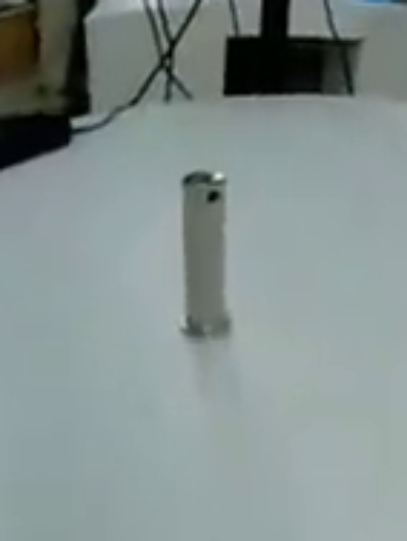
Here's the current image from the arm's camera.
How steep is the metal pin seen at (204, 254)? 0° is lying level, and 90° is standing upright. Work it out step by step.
Ends: lower (205, 337); upper (204, 172)
Axis, upper to lower (right, down, forward): [0.04, 0.86, 0.50]
Up: [-0.04, -0.86, -0.51]
Result: 90°

